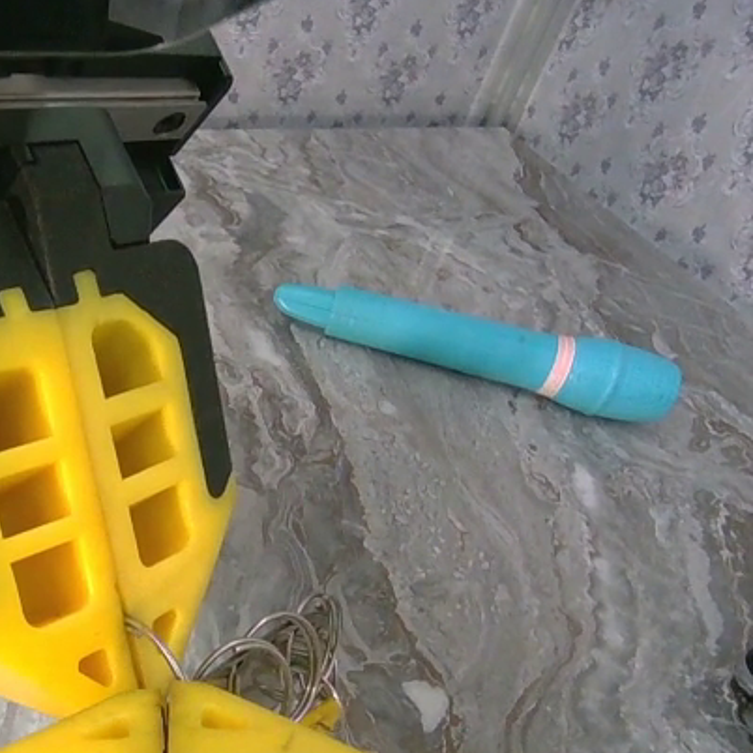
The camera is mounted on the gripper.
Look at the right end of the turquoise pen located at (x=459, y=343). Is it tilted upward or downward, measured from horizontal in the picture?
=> downward
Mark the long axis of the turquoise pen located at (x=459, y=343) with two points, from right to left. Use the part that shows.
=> (x=676, y=397) and (x=274, y=297)
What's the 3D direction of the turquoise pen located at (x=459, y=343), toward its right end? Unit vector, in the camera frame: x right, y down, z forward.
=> x=0.96, y=0.27, z=0.06
